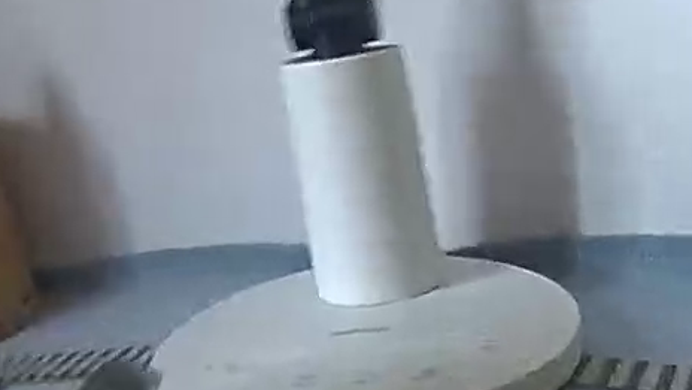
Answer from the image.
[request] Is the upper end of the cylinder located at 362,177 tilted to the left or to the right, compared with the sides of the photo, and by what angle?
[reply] left by 10°
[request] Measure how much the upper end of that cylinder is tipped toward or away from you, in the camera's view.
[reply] toward by 12°
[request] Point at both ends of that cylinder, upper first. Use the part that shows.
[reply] 340,52 and 383,303
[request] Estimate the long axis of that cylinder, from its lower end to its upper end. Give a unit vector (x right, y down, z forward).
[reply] (-0.16, -0.96, -0.22)
